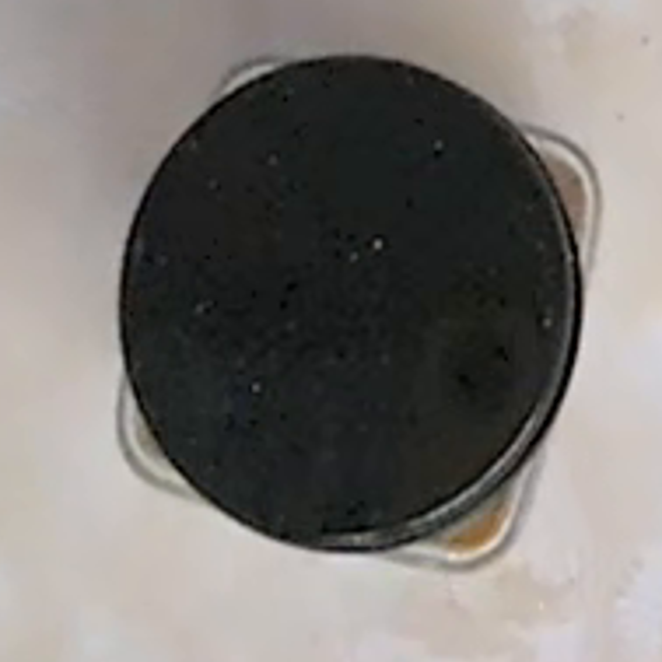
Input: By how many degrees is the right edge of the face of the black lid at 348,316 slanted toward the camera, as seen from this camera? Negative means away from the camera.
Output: 2
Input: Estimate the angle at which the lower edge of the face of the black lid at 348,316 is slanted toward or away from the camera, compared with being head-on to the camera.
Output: 1° toward.
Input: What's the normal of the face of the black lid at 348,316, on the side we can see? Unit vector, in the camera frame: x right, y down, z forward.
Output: [-0.04, -0.01, -1.00]
